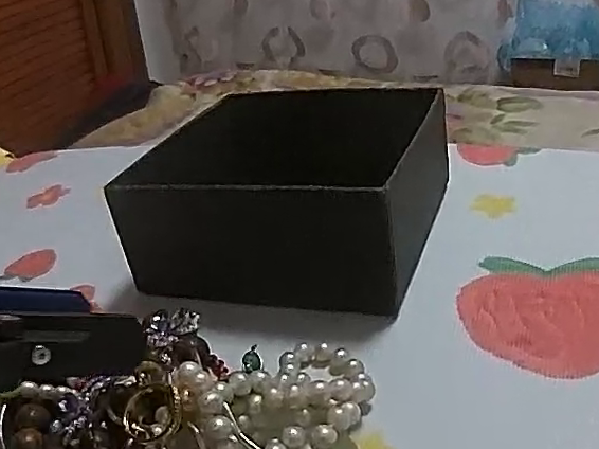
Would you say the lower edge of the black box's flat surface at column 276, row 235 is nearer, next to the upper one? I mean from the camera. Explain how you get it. Normal (right, down, forward): x=-0.34, y=0.49, z=-0.80
Result: nope
